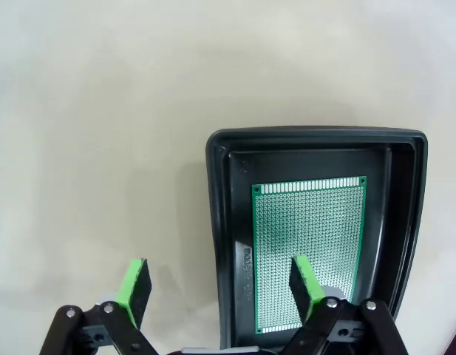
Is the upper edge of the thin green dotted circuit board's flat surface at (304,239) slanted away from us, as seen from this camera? no
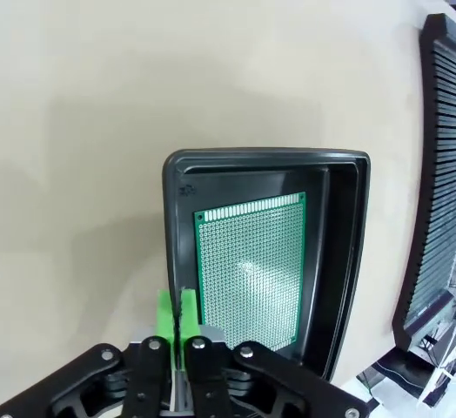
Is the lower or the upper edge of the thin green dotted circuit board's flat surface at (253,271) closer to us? the upper edge
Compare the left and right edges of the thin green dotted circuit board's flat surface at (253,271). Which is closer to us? the left edge
